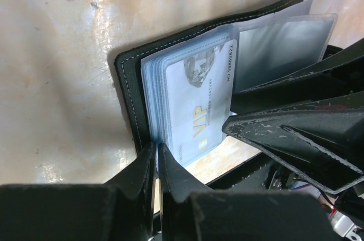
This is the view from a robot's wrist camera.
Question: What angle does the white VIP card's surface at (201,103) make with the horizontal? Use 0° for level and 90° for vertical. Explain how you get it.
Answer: Normal (right, down, forward): (0.62, 0.45, -0.64)
Up: (0.62, 0.45, -0.64)
Result: 0°

